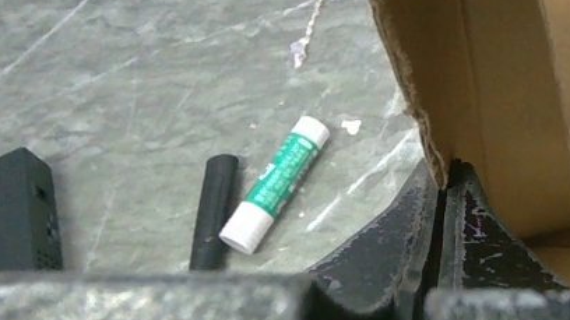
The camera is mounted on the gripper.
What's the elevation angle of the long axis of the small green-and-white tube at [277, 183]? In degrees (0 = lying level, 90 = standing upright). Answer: 1 degree.
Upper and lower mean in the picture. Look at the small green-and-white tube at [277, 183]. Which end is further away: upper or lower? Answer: Upper.
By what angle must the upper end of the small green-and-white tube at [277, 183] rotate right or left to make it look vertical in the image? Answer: Turn it 34 degrees left.
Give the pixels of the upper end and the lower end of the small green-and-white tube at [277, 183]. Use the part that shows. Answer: [318, 121] and [233, 248]
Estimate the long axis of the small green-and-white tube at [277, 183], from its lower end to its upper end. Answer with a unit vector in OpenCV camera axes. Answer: x=0.52, y=-0.80, z=0.30
